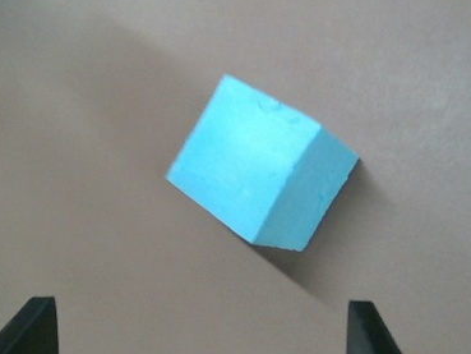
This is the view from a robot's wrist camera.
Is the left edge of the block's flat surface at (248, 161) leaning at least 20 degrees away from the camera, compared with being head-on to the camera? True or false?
true

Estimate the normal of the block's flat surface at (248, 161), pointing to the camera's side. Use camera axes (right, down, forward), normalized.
(-0.50, -0.18, -0.85)

